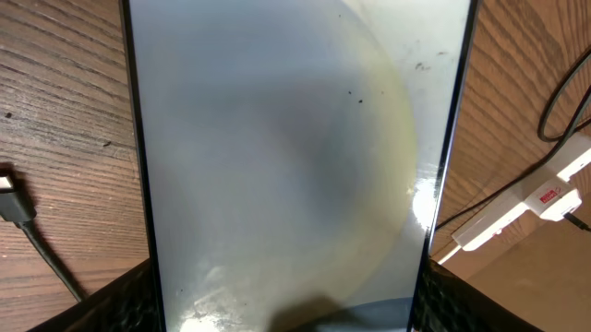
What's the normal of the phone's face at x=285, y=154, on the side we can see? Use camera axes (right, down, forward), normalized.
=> x=0.06, y=0.33, z=-0.94
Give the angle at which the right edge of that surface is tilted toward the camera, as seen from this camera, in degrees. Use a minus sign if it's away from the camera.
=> -2
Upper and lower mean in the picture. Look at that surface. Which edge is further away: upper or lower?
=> The lower edge.
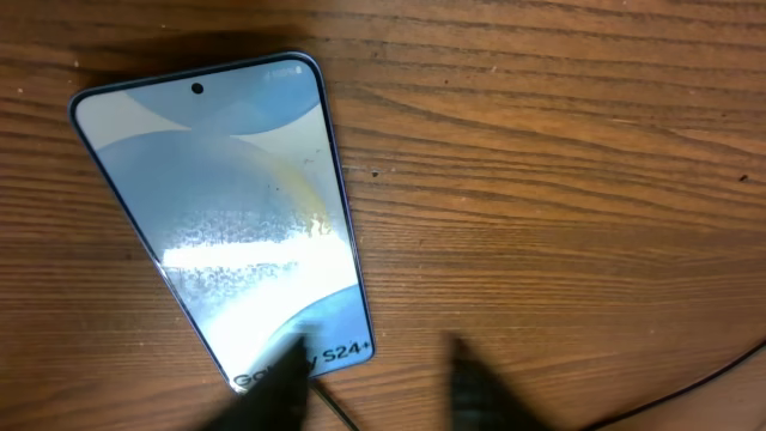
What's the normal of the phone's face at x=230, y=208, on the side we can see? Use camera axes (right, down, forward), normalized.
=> x=0.21, y=0.53, z=-0.82
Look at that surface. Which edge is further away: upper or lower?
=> The lower edge.
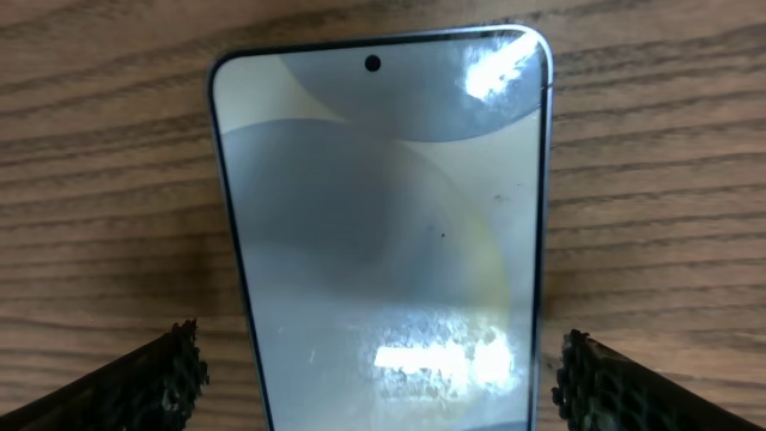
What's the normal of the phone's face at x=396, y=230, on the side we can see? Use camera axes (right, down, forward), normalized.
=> x=-0.04, y=0.28, z=-0.96
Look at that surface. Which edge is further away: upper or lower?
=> The lower edge.
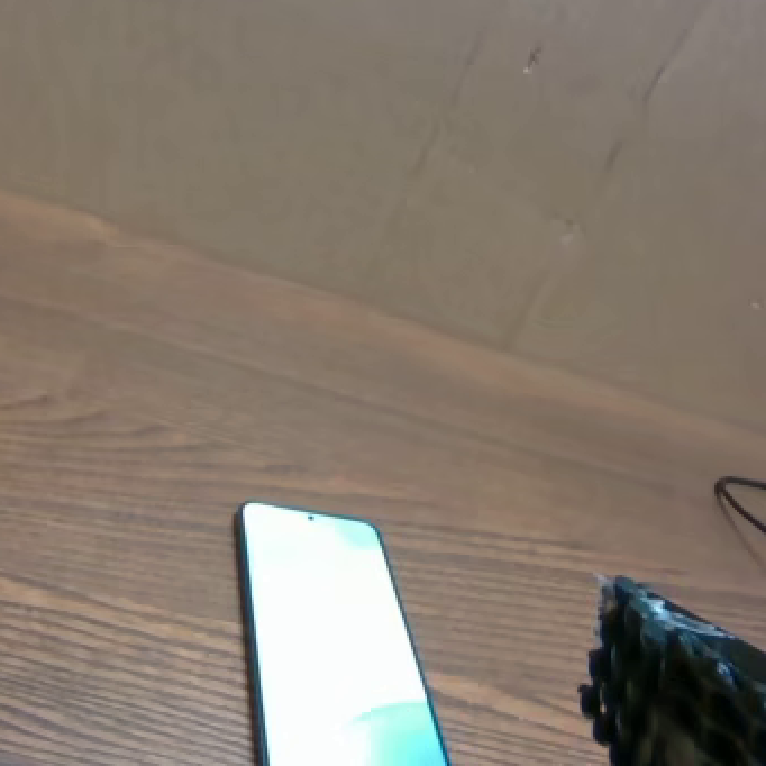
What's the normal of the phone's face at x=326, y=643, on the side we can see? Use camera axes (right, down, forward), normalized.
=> x=0.39, y=-0.79, z=-0.47
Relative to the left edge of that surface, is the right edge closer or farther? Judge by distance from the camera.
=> Farther.
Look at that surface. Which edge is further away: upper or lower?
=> The upper edge.
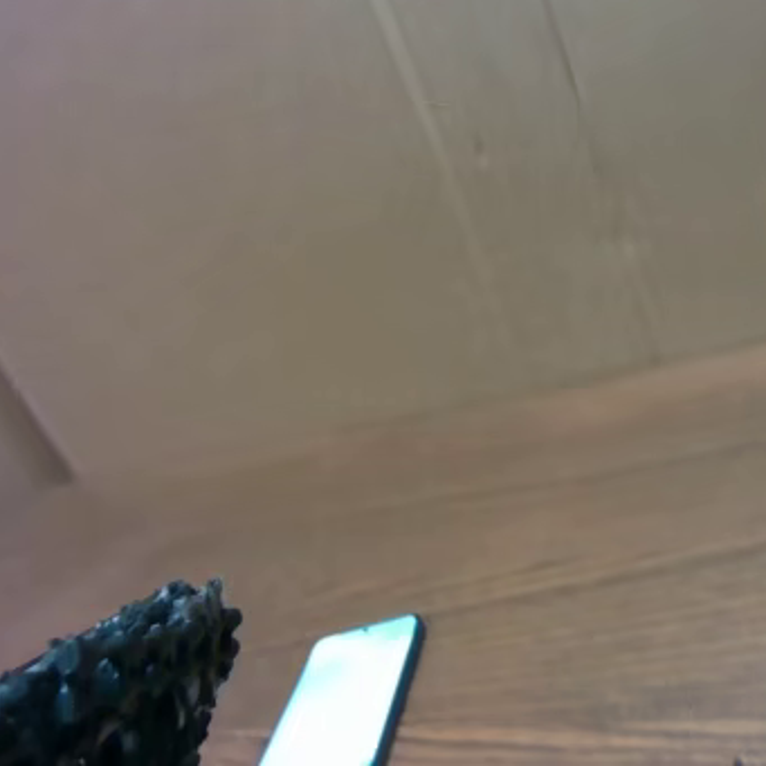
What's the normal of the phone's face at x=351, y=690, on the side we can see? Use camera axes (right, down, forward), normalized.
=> x=-0.46, y=-0.83, z=-0.31
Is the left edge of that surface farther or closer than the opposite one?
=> Farther.
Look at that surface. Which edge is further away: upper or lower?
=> The upper edge.
